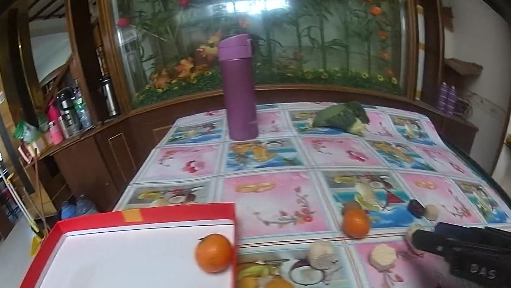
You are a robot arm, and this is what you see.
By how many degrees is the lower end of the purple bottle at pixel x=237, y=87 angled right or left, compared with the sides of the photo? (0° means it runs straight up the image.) 7° right.
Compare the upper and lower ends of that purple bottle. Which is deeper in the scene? Lower.
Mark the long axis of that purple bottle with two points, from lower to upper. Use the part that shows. x=243, y=140 and x=231, y=35
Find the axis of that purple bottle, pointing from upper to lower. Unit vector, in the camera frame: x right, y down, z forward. x=0.07, y=0.92, z=0.39
